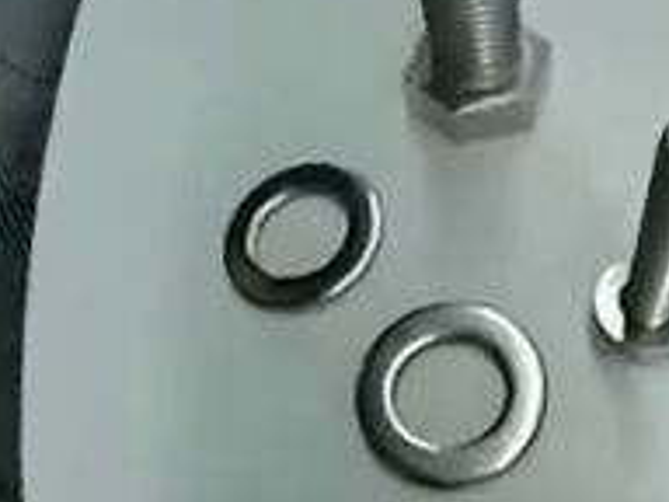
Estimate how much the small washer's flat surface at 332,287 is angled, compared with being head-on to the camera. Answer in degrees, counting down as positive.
-27
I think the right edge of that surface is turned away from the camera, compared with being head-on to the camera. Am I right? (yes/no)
No
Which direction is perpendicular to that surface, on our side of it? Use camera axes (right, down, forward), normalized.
(-0.27, -0.48, -0.84)
